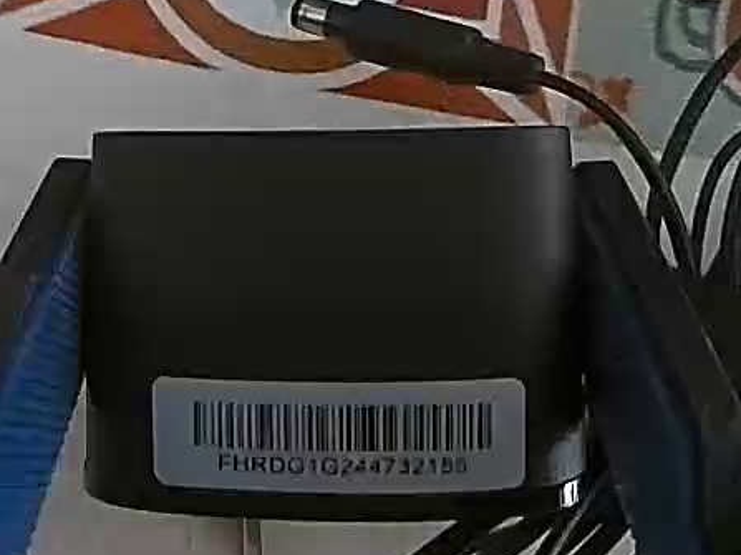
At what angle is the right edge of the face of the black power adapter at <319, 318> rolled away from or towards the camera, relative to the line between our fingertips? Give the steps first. Normal (right, down, forward): [-0.05, 0.02, -1.00]
Line between the fingertips: [1.00, 0.00, 0.05]
Result: 6 degrees towards
